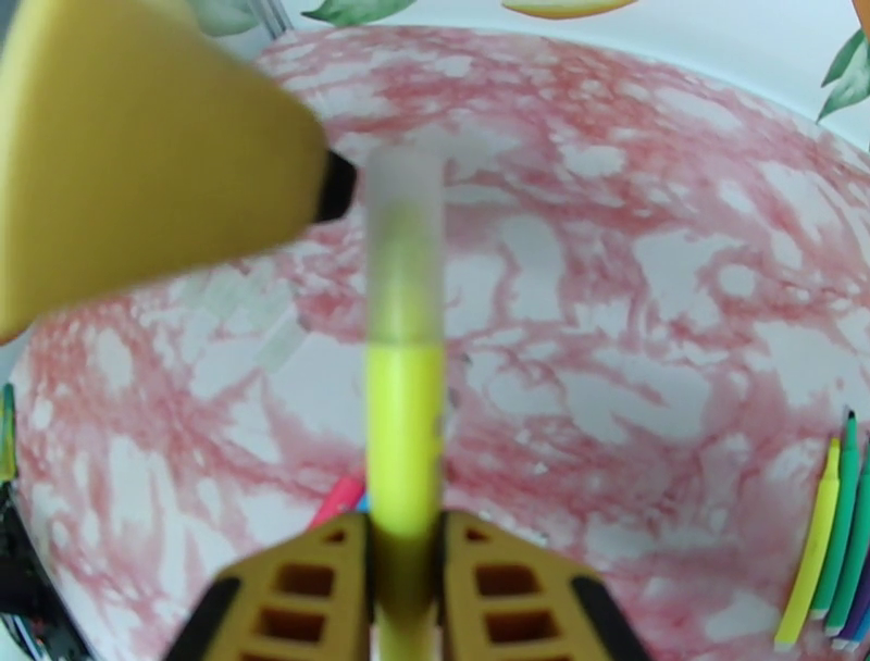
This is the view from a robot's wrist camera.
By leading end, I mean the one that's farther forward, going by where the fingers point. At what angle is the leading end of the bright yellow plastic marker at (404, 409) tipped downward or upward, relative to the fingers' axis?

Up by 61 deg

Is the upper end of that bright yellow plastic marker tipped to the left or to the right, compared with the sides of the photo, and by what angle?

0 deg

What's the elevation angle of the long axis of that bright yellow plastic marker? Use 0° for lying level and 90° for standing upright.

26 deg

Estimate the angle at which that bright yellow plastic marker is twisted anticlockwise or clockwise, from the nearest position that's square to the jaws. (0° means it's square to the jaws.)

Clockwise by 1 deg

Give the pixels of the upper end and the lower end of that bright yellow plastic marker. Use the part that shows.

(407, 148) and (403, 660)

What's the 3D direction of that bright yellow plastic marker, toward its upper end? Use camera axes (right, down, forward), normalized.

(0.01, -1.00, 0.00)

